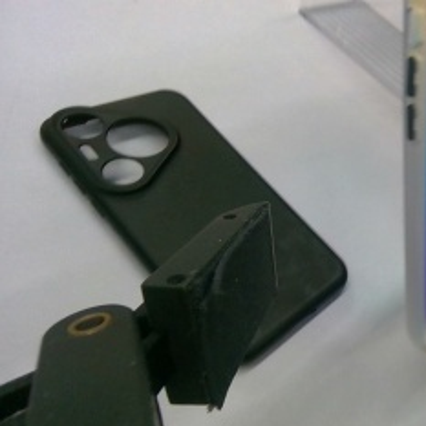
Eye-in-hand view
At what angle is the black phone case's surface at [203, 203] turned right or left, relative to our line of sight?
Right by 1 deg.
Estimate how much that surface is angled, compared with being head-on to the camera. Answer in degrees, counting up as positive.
37
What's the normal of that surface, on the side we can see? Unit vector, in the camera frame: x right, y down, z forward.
x=0.03, y=-0.58, z=-0.81
